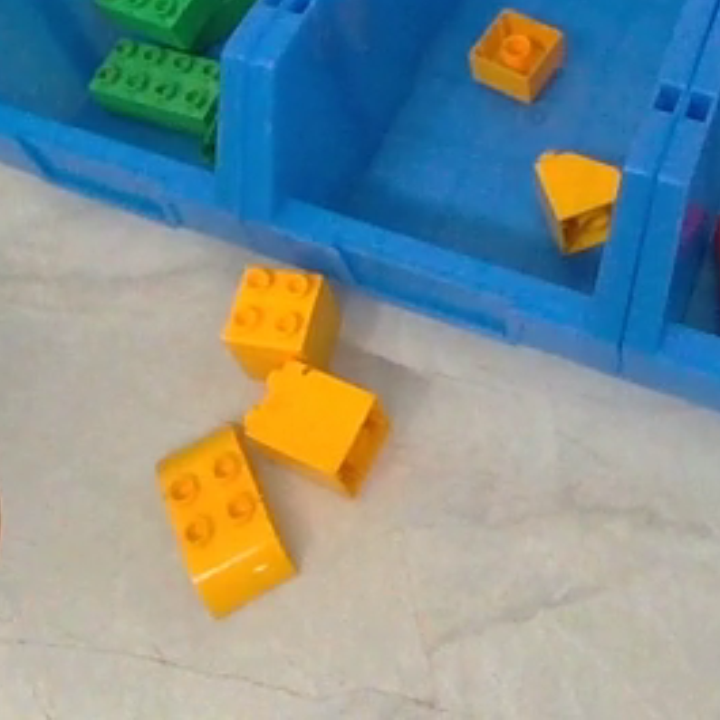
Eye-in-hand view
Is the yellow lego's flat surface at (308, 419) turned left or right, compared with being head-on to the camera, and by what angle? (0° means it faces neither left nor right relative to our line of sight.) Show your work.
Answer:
Normal (right, down, forward): x=-0.20, y=-0.36, z=-0.91
Result: left by 15 degrees
